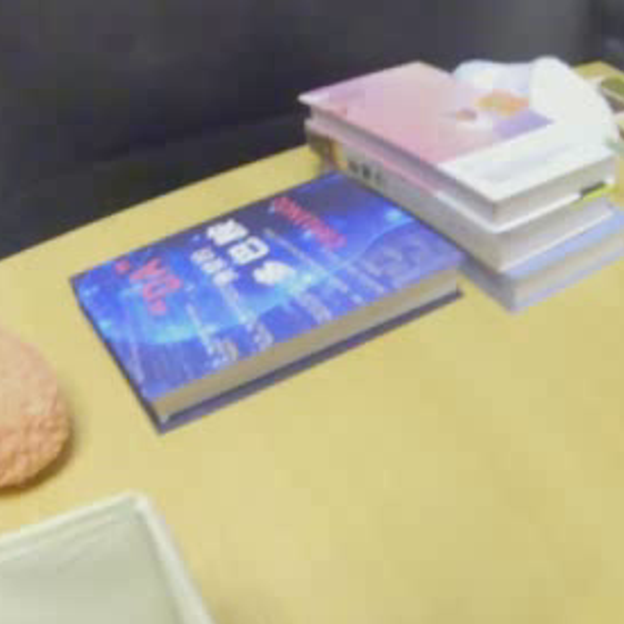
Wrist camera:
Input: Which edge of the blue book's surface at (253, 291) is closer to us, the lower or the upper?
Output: Lower
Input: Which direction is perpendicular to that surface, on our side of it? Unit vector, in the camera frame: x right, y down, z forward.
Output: (-0.04, -0.75, -0.66)
